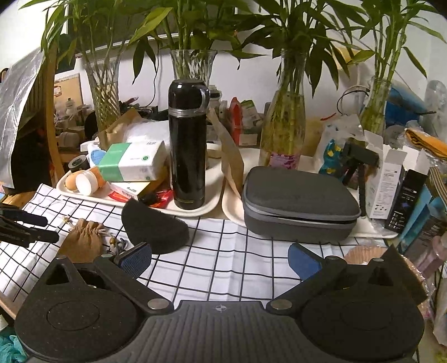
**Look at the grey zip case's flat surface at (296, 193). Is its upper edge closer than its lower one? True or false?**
false

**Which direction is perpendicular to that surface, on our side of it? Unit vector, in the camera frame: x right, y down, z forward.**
[0.00, -0.85, -0.53]

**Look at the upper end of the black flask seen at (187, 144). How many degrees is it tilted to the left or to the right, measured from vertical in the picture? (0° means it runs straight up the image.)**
1 deg to the left

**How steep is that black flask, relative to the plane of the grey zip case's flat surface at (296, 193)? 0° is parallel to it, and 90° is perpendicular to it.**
84 deg

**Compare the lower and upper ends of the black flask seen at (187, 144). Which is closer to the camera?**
the upper end

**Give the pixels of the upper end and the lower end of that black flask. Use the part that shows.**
(188, 79) and (189, 209)

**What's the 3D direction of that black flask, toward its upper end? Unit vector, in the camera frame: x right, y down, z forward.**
[0.08, -0.80, -0.59]

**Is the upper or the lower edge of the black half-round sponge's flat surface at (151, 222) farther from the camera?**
the upper edge

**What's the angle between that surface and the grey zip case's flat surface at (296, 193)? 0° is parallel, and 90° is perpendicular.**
15 deg

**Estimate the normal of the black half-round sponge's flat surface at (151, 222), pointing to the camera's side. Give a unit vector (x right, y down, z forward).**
[0.02, -0.68, -0.73]

